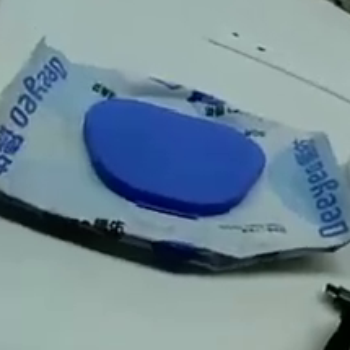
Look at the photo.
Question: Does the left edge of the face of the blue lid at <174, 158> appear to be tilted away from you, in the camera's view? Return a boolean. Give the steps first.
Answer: Normal (right, down, forward): [0.25, -0.68, -0.69]
Result: false

